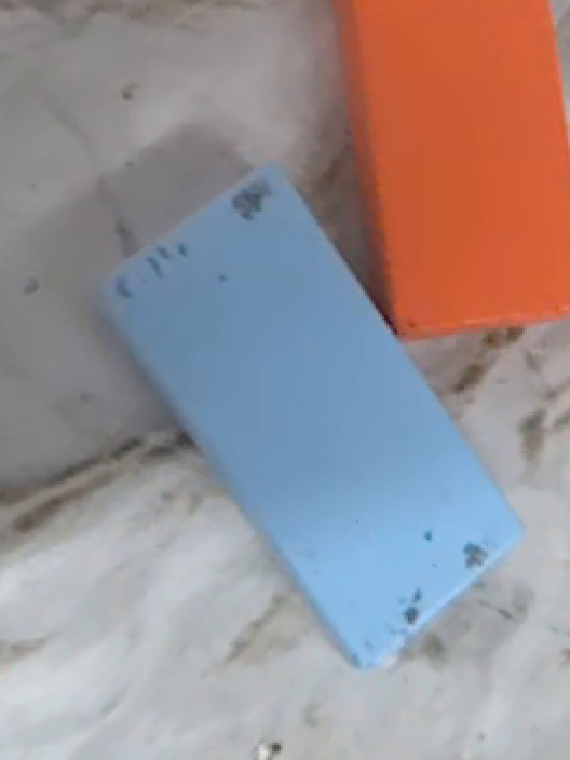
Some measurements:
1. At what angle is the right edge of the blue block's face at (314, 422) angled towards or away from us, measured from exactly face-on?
away from us by 7 deg
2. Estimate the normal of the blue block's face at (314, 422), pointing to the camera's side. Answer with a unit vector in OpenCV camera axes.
x=0.11, y=-0.08, z=-0.99
